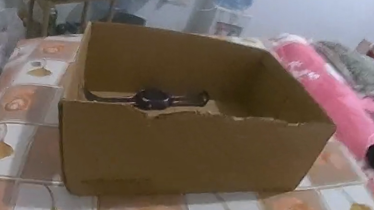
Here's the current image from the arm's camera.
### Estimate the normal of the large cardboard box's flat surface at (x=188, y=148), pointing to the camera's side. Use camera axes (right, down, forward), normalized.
(0.18, 0.57, -0.80)

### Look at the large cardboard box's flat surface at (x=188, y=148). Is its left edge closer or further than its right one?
Closer.

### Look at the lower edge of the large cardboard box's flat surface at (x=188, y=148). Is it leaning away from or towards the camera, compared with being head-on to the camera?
Away.

